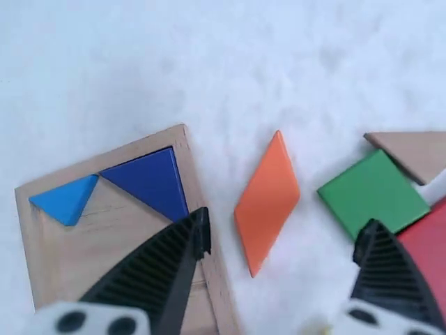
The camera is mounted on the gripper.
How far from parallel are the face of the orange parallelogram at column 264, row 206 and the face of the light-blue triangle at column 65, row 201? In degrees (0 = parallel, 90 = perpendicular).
3°.
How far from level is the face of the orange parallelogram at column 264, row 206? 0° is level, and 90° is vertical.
1°.
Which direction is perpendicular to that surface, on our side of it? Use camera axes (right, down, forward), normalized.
[-0.26, -0.05, -0.97]
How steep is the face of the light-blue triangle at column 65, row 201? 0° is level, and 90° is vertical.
2°.
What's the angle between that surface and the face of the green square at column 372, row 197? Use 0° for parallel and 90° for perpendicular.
3°.
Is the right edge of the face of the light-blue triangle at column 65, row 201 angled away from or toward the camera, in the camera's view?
Toward.
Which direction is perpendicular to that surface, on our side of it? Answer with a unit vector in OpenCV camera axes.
[-0.27, -0.09, -0.96]
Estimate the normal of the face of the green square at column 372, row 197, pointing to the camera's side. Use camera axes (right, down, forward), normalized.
[-0.32, -0.06, -0.95]
